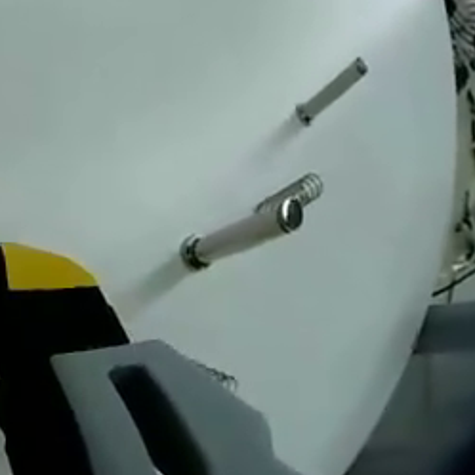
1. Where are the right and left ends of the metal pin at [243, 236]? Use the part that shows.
[303, 210] and [181, 258]
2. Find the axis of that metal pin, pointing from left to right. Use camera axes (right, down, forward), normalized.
(0.67, -0.22, -0.71)
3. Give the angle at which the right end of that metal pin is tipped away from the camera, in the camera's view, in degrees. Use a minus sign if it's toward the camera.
-46
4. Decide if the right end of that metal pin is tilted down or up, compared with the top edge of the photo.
Up
